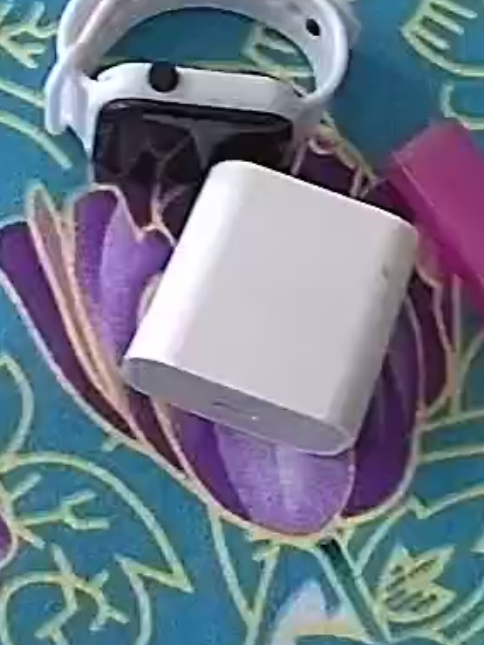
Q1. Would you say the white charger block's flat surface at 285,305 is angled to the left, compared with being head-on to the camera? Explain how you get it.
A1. Normal (right, down, forward): (0.16, -0.25, -0.95)
Result: No.

